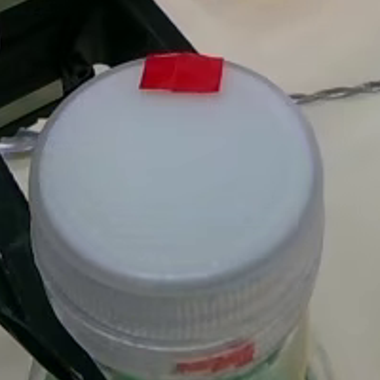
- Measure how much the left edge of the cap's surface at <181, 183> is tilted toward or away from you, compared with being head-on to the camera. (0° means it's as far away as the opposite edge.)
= 3 degrees away from me
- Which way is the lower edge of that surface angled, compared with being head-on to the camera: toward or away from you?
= toward me
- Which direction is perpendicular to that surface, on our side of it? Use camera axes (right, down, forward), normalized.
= x=-0.04, y=-0.52, z=-0.86
